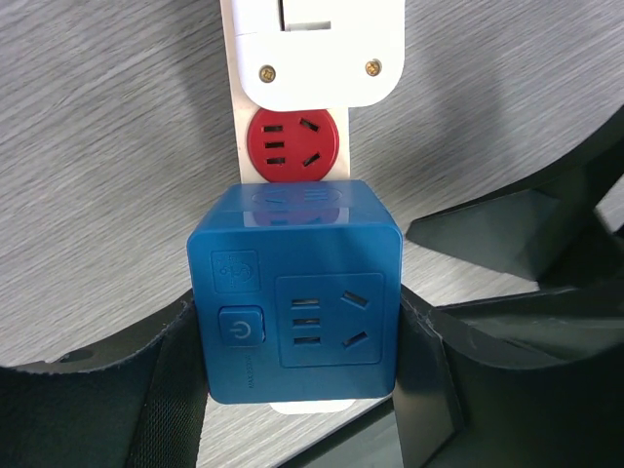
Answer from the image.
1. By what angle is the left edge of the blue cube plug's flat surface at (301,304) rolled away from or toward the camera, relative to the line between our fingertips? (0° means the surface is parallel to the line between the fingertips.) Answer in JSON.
{"direction": "toward", "degrees": 2}
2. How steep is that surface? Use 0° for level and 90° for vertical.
16 degrees
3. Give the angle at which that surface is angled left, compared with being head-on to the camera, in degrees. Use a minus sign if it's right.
-1
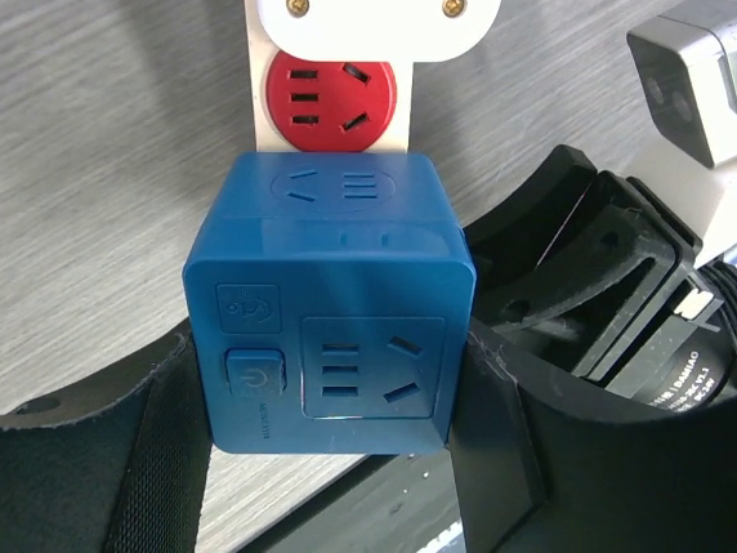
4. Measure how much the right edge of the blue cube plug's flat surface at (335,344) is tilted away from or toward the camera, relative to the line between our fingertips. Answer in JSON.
{"direction": "away", "degrees": 2}
